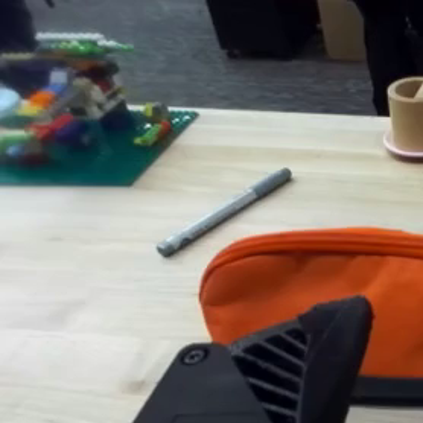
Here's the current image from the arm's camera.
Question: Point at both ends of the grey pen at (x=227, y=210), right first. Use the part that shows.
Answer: (x=290, y=171) and (x=160, y=253)

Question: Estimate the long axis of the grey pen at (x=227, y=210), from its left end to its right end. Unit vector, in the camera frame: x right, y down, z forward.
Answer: (0.74, -0.52, 0.43)

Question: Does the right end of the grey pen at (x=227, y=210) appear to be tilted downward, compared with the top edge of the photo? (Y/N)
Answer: N

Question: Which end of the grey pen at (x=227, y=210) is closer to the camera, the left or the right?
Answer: left

